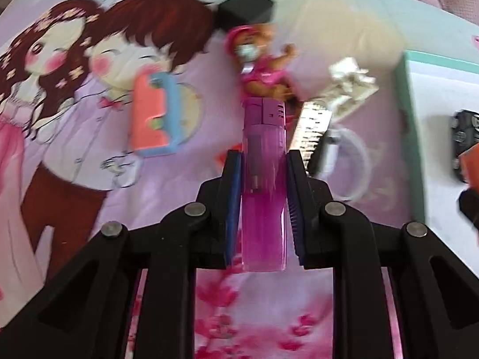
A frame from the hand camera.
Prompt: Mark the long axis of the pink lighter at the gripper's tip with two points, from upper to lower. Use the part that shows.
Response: (x=265, y=97) and (x=263, y=271)

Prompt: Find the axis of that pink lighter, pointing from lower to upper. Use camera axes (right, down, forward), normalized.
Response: [0.02, -1.00, -0.02]

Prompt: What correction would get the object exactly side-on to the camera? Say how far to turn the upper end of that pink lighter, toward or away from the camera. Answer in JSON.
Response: {"turn": "away", "degrees": 2}

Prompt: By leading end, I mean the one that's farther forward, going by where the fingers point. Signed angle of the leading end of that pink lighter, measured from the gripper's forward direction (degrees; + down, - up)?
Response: -57

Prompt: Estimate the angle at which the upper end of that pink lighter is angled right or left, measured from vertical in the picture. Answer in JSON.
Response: {"direction": "none", "degrees": 0}

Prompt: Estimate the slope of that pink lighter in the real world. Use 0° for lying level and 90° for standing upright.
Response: 15°

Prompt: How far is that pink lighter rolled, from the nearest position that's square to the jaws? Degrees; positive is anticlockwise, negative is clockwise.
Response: 0

